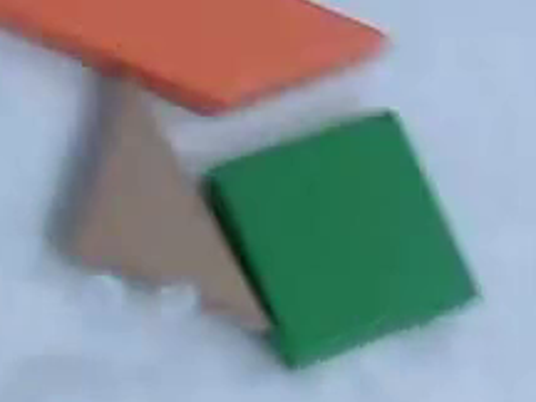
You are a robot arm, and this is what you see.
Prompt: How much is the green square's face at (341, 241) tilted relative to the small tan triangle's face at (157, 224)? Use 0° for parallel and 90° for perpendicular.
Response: 0 deg

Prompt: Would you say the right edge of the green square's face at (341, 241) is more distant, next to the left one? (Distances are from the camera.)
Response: Yes

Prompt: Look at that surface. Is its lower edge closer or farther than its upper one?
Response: Closer

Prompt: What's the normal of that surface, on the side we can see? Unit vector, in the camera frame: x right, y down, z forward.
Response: (0.25, -0.32, -0.91)

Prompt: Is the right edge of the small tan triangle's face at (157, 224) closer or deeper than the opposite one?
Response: Deeper

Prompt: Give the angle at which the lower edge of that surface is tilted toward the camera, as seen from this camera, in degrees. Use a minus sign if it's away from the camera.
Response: 18

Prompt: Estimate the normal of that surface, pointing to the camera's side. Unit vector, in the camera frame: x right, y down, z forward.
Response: (0.25, -0.32, -0.91)

